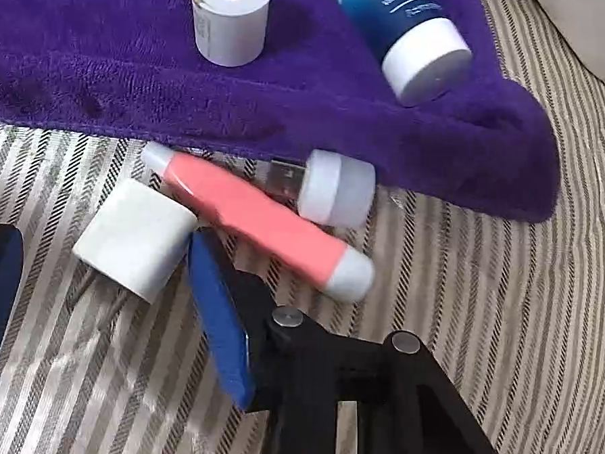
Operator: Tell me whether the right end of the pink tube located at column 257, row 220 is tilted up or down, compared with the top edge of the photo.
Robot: down
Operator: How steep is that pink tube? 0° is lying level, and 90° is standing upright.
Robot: 1 degree
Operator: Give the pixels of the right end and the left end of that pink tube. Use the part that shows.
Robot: column 368, row 291 and column 145, row 149
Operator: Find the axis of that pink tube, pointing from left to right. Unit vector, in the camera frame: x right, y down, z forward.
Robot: x=0.85, y=0.53, z=0.05
